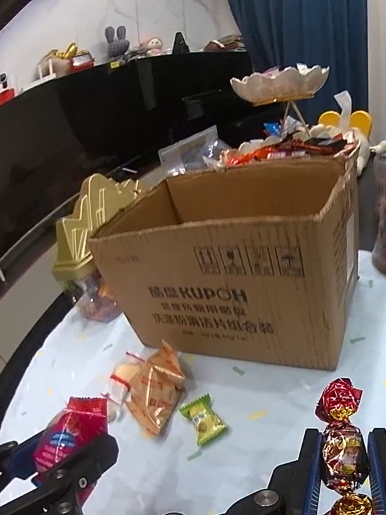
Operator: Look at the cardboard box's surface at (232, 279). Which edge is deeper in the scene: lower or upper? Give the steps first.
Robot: Normal (right, down, forward): x=-0.49, y=0.57, z=-0.66
Result: lower
